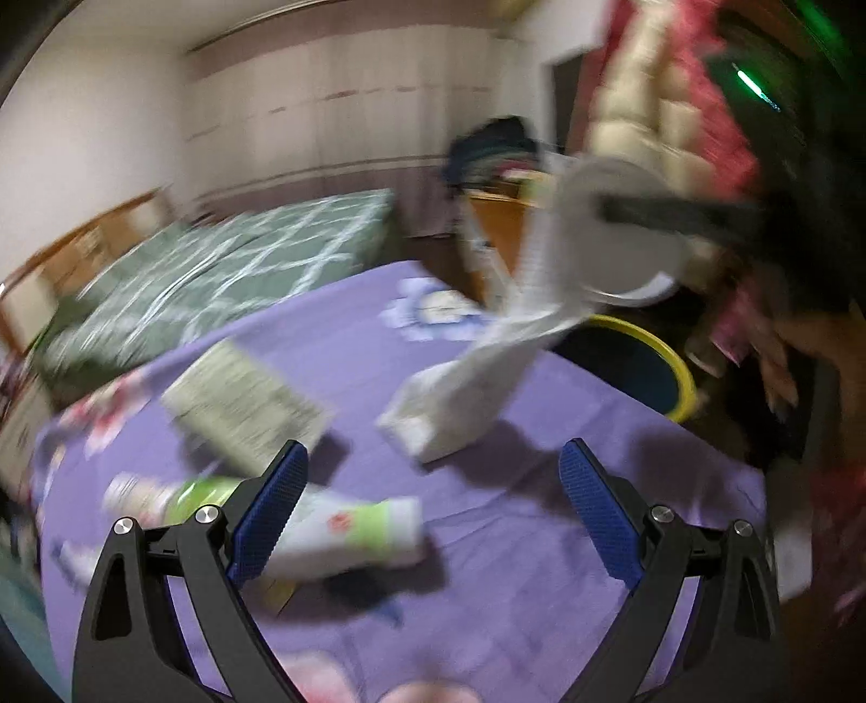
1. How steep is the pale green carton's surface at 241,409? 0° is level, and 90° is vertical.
26 degrees
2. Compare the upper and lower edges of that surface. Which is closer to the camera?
lower
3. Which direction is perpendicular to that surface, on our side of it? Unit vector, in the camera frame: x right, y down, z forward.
(0.39, -0.64, -0.66)
